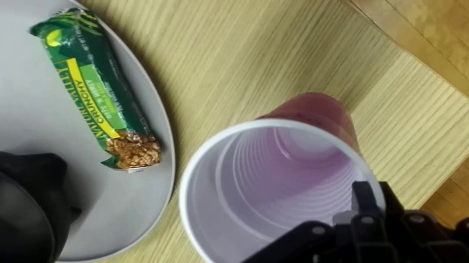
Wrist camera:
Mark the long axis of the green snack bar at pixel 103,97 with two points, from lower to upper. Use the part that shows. 144,169 and 55,12
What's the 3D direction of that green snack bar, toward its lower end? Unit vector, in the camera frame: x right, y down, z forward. [0.34, 0.88, 0.33]
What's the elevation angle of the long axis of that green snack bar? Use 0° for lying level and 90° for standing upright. 6°
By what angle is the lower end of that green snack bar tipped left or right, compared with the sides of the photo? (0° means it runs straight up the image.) Right by 30°
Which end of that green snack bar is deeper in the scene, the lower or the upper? Lower
